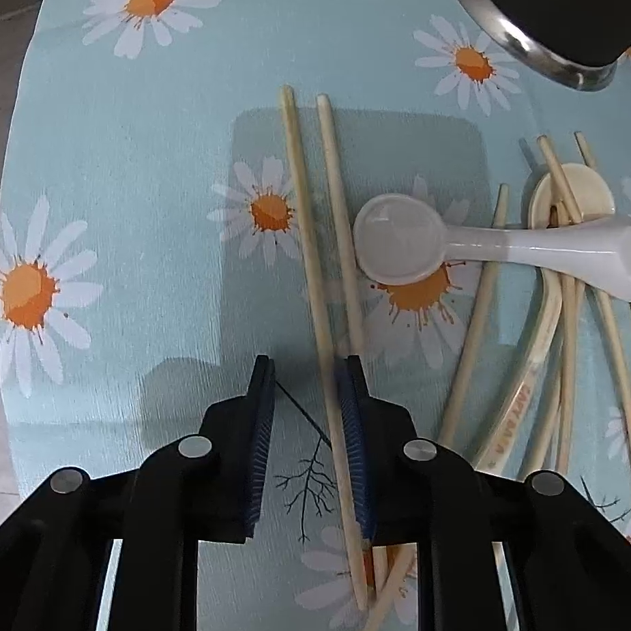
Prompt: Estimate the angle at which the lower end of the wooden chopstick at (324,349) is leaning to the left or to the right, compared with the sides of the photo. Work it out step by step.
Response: Ends: lower (362,610); upper (285,85)
Result: 8° right

